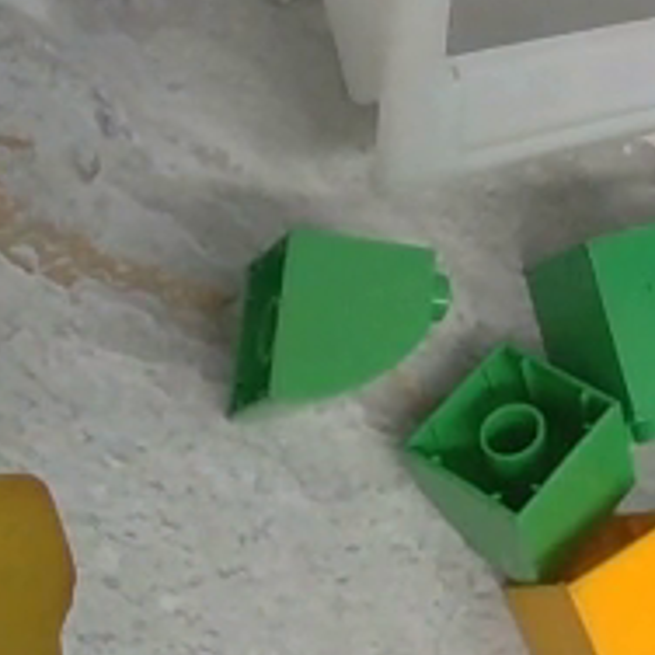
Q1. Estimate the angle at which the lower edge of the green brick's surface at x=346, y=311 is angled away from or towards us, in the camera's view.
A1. towards by 8 degrees

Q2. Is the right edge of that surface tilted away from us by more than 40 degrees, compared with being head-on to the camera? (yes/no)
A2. no

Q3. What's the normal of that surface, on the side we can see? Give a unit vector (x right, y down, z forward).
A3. x=0.28, y=-0.12, z=-0.95

